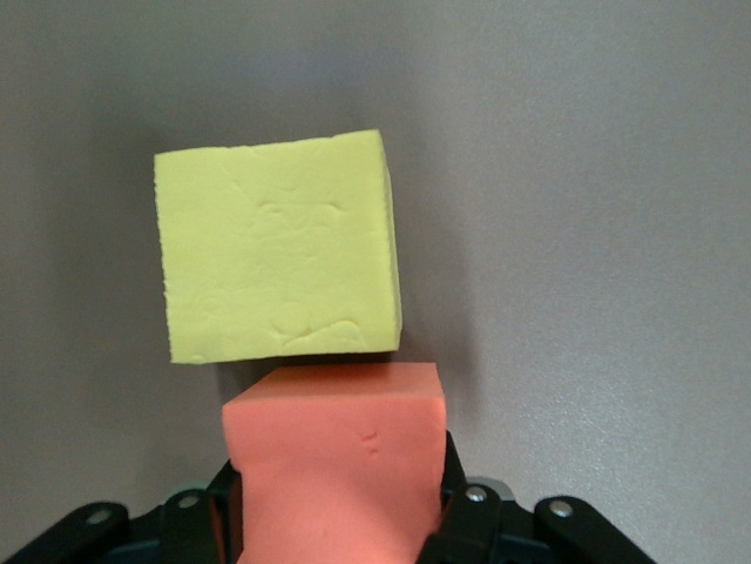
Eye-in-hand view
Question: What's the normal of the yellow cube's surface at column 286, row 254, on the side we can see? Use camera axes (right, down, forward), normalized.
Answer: (-0.06, 0.00, -1.00)

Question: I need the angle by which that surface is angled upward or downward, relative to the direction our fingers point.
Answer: 6 deg up

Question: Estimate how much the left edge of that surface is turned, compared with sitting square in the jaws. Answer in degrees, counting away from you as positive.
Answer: 3

